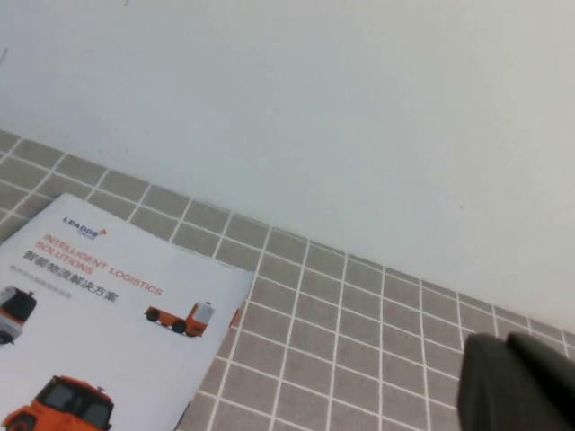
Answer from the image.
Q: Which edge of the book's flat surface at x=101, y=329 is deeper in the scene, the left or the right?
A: Right
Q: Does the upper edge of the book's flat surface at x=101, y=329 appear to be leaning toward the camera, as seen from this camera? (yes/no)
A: No
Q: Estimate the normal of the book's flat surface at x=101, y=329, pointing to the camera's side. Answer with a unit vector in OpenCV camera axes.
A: (0.38, -0.72, -0.58)
